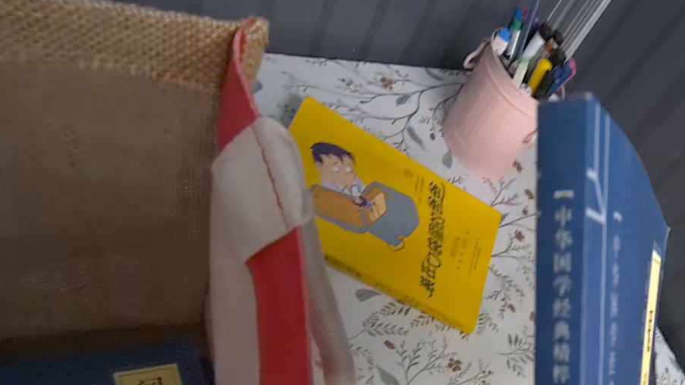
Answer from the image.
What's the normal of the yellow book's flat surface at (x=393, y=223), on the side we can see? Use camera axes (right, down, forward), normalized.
(0.31, -0.58, -0.75)
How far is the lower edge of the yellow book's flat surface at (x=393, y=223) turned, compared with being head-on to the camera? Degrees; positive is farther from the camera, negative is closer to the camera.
-36
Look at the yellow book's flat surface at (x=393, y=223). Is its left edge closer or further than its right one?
closer
